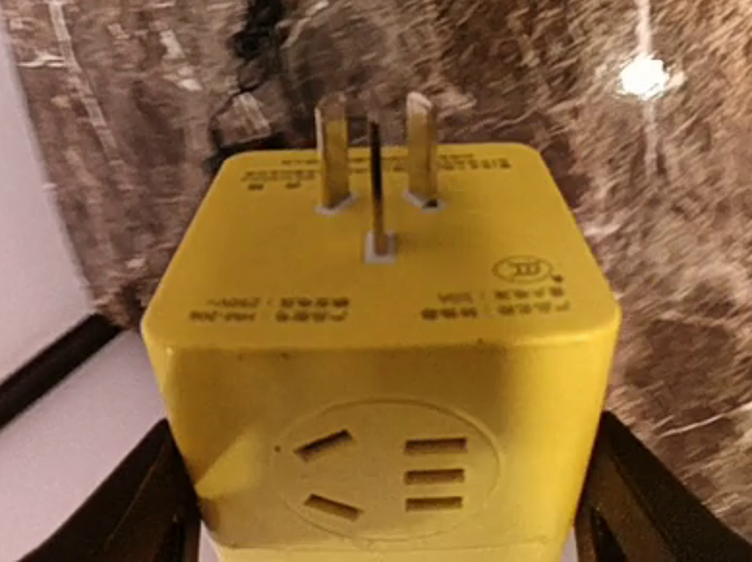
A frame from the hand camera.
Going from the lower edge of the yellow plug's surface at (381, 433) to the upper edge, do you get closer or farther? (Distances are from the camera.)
closer
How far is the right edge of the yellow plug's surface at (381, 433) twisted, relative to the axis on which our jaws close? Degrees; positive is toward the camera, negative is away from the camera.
0
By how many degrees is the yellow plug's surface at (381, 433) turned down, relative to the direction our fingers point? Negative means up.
-9
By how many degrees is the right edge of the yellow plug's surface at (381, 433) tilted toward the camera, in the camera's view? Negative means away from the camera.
0
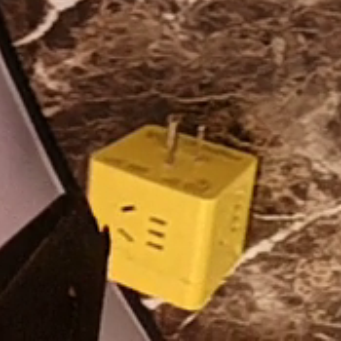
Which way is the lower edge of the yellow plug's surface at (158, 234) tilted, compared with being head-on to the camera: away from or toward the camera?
away
